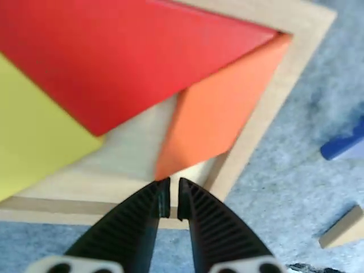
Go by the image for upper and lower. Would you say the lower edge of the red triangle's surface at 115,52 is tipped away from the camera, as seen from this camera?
Yes.
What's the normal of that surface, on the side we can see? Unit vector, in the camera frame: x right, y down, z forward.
(0.08, 0.67, -0.73)
